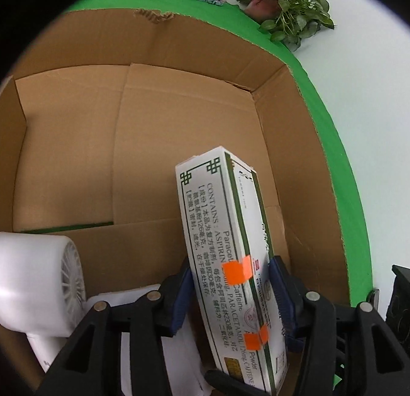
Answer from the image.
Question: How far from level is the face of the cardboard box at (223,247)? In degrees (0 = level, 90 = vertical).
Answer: 60°

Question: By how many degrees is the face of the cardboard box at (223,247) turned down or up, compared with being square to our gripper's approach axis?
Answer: 15° up

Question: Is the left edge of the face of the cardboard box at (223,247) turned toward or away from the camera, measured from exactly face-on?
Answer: Away

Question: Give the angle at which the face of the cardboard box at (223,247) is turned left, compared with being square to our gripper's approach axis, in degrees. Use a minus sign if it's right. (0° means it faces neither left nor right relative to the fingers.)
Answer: 28

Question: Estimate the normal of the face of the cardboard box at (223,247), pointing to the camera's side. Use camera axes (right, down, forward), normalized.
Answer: x=-0.56, y=-0.04, z=-0.83

